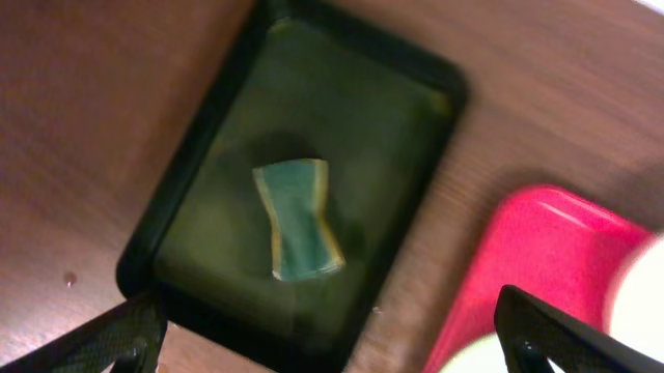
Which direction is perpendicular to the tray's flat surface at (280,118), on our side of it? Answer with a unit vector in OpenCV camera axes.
(0.04, -0.05, -1.00)
